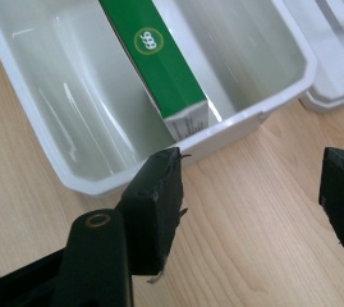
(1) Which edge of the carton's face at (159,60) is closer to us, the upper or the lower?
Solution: the lower edge
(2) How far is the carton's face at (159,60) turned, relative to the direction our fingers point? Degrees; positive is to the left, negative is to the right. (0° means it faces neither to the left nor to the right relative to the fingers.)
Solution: -6
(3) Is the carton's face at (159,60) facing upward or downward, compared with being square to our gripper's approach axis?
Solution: up
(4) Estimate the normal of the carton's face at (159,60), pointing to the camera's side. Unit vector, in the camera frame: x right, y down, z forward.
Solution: x=-0.10, y=-0.19, z=-0.98
